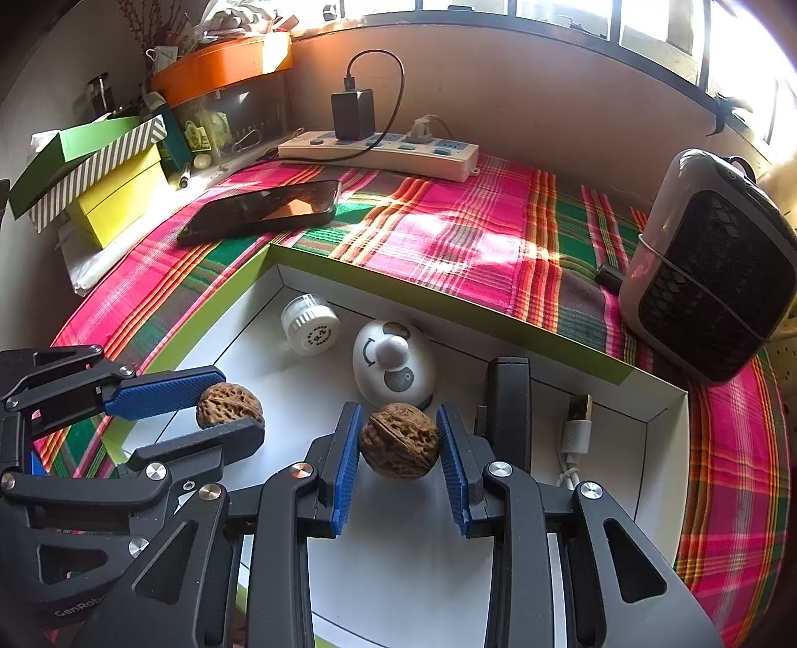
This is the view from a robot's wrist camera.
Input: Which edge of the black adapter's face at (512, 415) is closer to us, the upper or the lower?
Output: Lower.
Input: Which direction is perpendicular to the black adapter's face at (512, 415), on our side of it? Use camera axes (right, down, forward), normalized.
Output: x=-0.17, y=-0.63, z=-0.76
